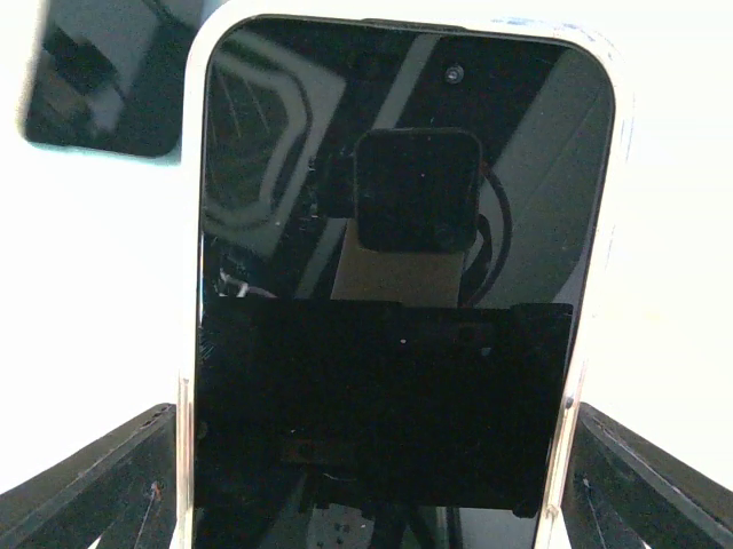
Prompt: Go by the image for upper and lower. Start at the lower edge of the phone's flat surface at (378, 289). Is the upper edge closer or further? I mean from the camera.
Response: closer

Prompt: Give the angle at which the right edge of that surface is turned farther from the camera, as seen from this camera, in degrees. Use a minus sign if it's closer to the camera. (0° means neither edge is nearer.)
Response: -1

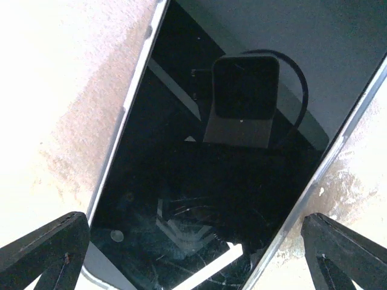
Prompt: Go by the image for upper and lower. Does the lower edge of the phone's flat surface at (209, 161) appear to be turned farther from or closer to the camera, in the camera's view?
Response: farther

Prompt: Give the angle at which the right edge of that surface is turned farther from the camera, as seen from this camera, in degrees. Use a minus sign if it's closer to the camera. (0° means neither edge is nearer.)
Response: -5

